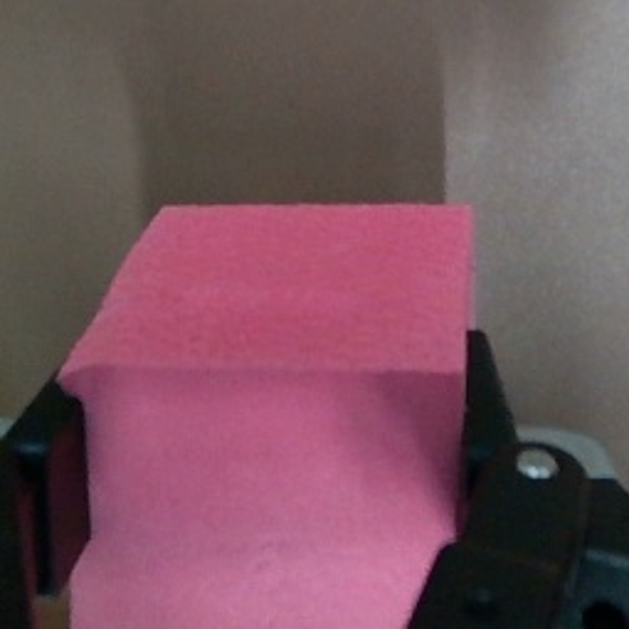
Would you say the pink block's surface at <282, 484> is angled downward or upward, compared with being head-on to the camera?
Downward

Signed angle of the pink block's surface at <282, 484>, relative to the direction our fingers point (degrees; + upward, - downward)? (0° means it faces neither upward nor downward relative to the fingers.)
-4

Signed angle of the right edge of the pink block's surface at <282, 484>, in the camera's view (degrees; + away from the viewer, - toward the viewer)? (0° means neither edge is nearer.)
-9

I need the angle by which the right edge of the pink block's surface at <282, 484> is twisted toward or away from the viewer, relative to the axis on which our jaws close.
4 deg toward the viewer

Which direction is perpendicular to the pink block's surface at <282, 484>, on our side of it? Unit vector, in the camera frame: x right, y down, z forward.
(-0.10, 0.42, -0.90)

